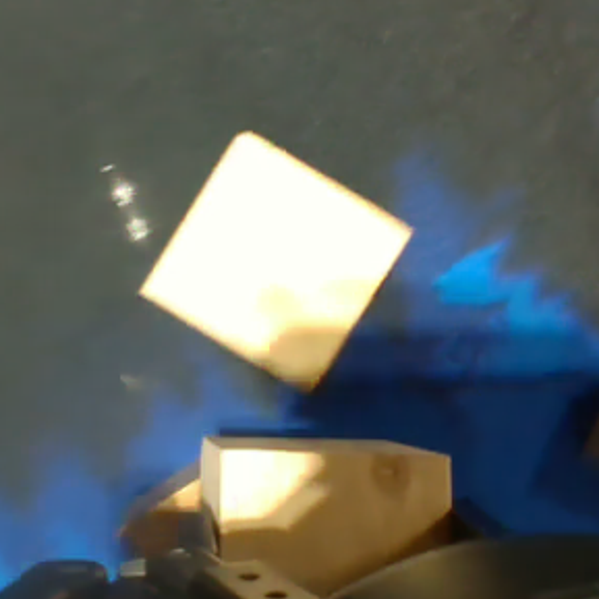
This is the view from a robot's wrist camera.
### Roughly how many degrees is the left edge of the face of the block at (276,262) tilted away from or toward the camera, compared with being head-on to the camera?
6° toward

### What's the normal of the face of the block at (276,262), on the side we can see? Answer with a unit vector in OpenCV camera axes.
(0.12, 0.05, -0.99)

